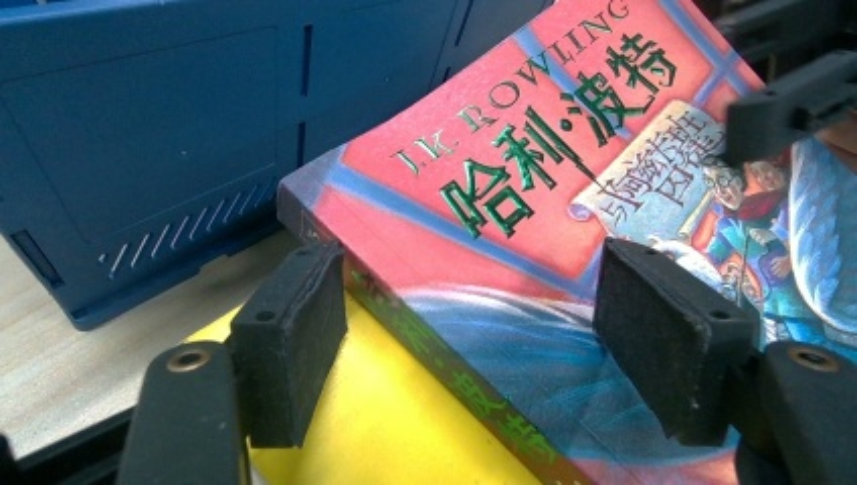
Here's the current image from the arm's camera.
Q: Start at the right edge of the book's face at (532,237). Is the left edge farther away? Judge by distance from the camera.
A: no
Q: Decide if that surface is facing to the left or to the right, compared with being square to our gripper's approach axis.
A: to the right
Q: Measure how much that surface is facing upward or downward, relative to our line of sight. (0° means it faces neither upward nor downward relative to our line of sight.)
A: 29° upward
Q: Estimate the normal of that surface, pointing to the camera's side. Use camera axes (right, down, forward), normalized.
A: (0.24, -0.42, -0.87)
